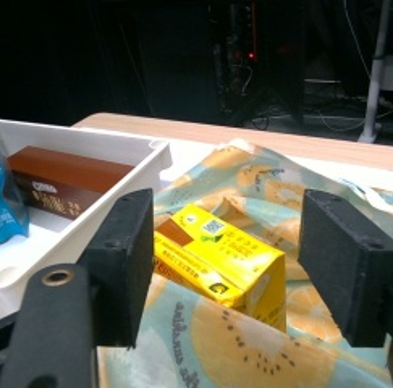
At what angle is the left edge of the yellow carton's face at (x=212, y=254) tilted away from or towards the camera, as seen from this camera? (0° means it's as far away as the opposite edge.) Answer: 9° away
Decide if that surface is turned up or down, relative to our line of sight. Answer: up
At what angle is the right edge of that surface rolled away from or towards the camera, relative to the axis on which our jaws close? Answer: 9° towards
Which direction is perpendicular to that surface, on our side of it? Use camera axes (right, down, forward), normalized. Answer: [-0.14, -0.79, -0.60]
